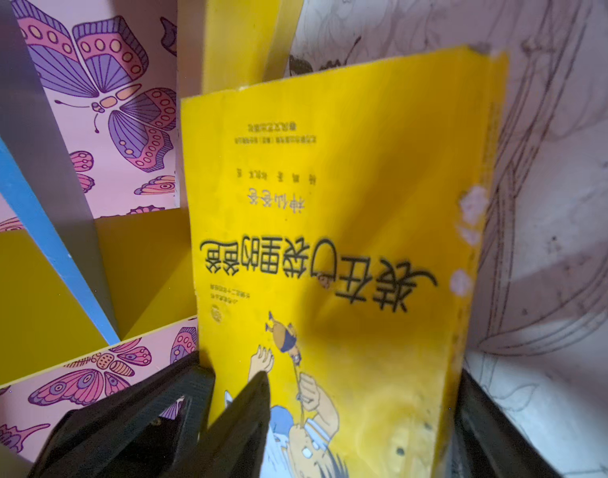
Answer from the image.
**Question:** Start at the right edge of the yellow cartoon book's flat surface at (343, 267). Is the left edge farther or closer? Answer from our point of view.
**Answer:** Farther

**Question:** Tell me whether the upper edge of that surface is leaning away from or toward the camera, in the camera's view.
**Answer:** Toward

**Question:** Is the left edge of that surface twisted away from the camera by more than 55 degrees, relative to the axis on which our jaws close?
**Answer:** No

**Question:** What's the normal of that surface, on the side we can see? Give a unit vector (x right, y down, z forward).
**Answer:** x=-0.69, y=0.17, z=-0.71

